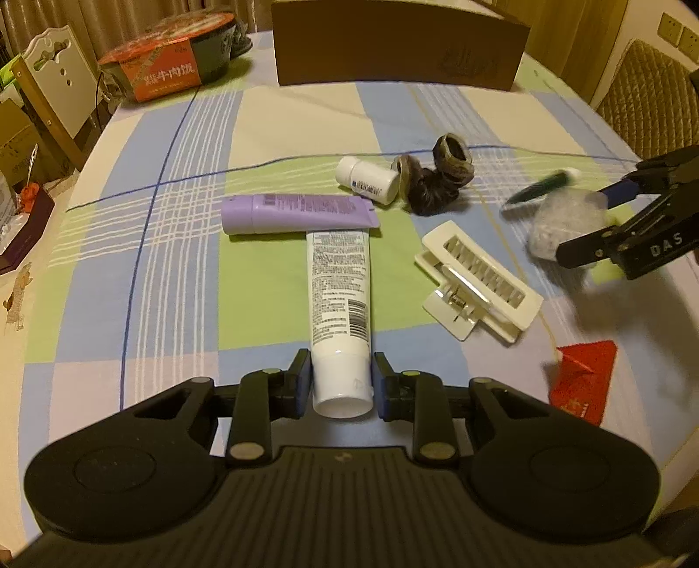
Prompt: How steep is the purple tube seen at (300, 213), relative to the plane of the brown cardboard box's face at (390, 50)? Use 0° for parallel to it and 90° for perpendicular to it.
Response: 1°.

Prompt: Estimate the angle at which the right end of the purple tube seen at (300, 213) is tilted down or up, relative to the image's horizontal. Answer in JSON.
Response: {"direction": "up", "degrees": 1}

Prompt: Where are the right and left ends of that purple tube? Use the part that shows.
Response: (379, 213) and (221, 215)

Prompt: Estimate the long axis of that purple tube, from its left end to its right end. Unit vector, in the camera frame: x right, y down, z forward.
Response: [0.97, -0.04, 0.25]

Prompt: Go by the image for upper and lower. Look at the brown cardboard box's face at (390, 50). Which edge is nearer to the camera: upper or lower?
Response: The upper edge.

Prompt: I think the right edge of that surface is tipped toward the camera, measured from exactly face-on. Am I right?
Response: No.

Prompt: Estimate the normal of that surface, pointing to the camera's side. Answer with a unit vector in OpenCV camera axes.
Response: [0.14, 0.87, -0.47]

